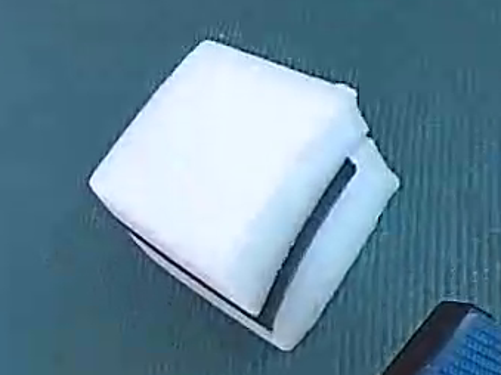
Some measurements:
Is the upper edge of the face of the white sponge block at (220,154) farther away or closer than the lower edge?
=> Farther away
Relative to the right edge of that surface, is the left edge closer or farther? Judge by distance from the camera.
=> Farther
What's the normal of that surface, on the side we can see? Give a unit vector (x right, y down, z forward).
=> (-0.47, -0.51, -0.72)
